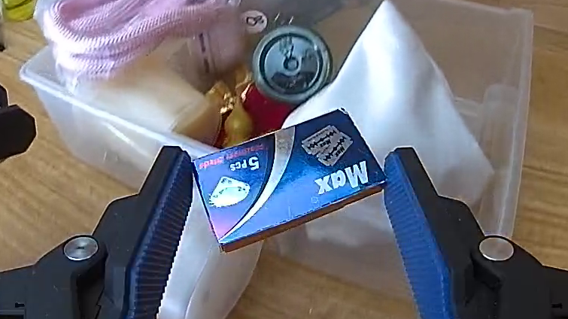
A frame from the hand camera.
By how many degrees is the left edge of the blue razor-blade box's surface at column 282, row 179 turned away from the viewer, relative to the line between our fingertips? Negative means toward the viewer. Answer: 4
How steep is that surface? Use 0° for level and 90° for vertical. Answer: 15 degrees
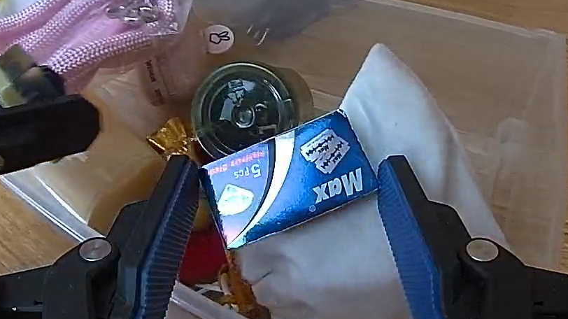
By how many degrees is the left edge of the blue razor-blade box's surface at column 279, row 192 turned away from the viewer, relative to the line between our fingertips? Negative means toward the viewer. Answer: 8
